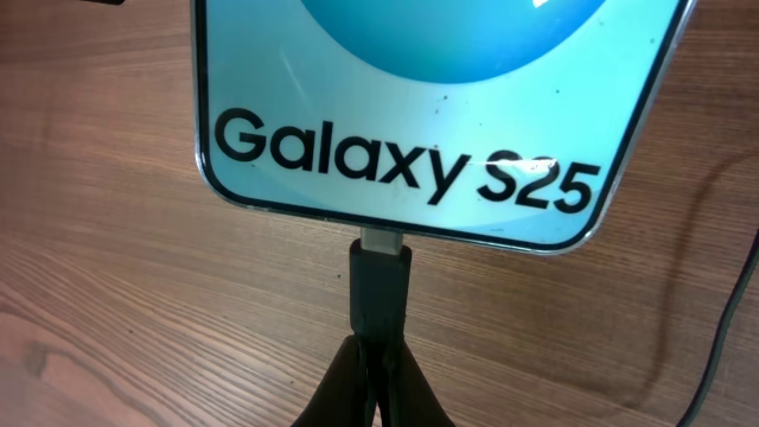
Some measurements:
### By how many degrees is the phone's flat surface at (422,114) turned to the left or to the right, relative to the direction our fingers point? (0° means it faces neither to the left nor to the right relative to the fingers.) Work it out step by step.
Normal (right, down, forward): x=-0.06, y=0.35, z=-0.94
Fingers: x=0.00, y=-0.42, z=0.91
Result: 3° left

